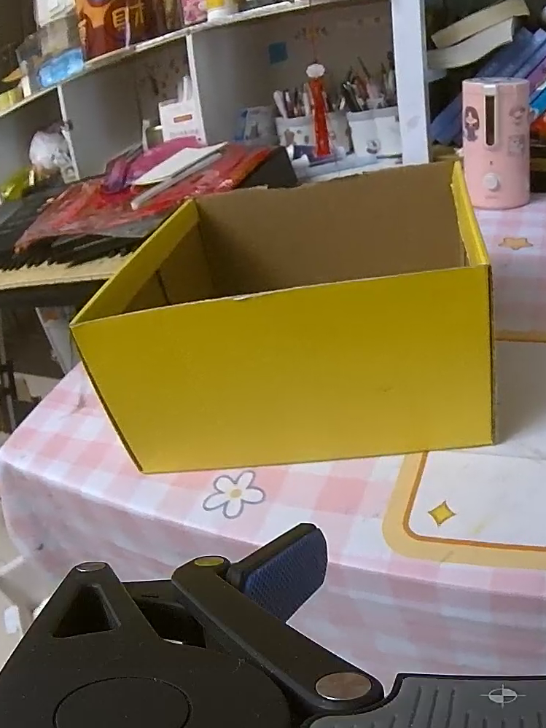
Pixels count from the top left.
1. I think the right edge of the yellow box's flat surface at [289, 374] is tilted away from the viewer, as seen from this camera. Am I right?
No.
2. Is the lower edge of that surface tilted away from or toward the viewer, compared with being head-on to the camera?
Away.
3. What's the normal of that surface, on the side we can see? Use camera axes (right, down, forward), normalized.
[-0.20, 0.58, -0.79]
